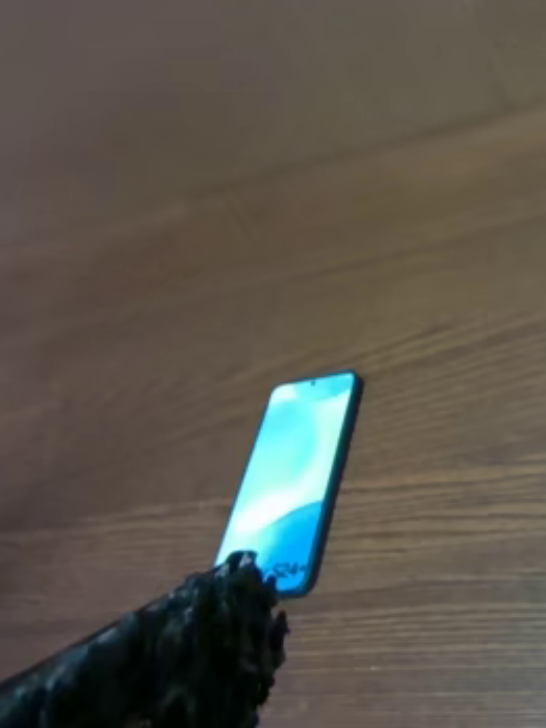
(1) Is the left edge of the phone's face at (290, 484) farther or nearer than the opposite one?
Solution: farther
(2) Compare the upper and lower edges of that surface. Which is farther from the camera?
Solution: upper
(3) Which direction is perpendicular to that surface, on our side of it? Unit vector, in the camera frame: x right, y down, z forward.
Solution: (-0.61, -0.55, -0.58)
